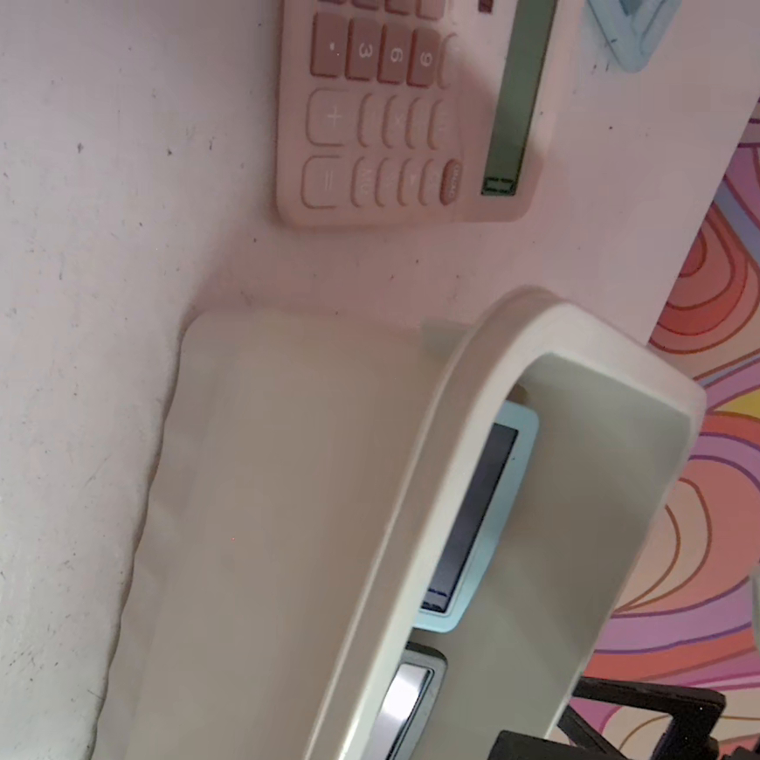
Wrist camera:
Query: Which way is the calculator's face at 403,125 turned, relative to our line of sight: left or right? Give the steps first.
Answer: Normal (right, down, forward): [0.70, 0.28, -0.66]
Result: right
